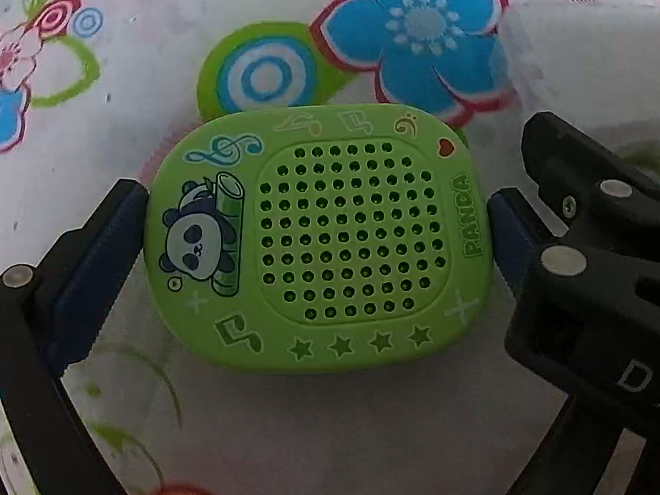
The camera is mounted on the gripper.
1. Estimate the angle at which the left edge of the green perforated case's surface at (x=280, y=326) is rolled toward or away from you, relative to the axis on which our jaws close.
0 degrees
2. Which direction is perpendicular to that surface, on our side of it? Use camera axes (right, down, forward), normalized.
x=0.04, y=-0.18, z=-0.98
